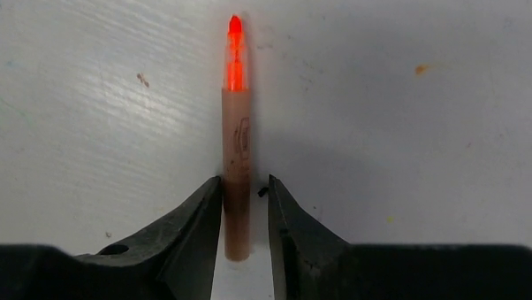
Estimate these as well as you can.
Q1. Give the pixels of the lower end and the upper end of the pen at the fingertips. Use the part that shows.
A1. 237,260 and 235,15

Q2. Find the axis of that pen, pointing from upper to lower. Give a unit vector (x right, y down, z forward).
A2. x=-0.02, y=0.94, z=0.34

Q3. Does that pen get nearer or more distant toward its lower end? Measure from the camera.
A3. More distant.

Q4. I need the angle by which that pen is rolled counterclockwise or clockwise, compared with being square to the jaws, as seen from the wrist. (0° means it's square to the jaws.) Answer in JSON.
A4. {"direction": "clockwise", "degrees": 1}

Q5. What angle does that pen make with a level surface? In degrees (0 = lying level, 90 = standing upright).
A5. 2°.

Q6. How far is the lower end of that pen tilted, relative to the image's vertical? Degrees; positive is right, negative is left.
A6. 0

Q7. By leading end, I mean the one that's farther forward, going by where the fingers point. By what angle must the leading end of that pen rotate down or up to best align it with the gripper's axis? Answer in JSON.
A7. {"turn": "down", "degrees": 59}

